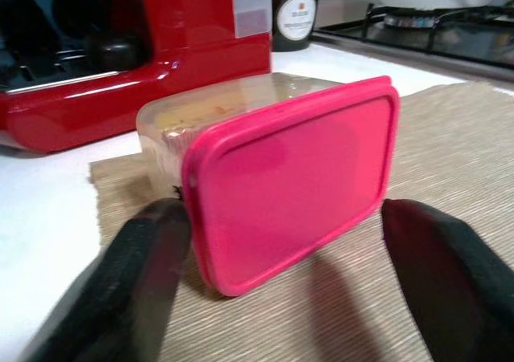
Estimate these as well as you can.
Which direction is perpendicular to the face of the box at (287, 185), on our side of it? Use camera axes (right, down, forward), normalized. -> (0.58, 0.35, -0.74)
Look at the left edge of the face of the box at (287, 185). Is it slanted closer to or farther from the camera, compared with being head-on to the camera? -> Closer.
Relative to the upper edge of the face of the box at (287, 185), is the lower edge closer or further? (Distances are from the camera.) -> Further.
